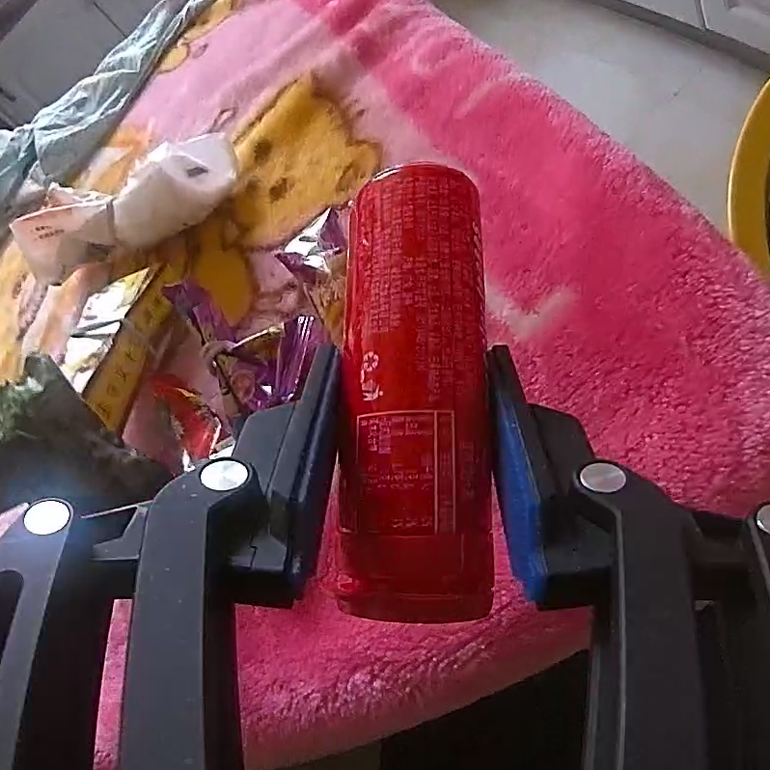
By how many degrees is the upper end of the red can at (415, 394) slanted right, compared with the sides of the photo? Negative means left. -1
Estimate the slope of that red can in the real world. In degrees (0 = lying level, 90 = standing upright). 12 degrees
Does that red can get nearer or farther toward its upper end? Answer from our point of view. Farther
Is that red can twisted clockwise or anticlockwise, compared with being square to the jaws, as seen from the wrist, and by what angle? Anticlockwise by 1 degree
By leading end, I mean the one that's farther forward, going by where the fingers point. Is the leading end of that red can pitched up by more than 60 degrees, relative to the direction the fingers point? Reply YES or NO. NO
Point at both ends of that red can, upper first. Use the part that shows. (412, 163) and (418, 622)
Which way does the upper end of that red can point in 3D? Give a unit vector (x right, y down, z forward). x=0.00, y=-0.98, z=0.20
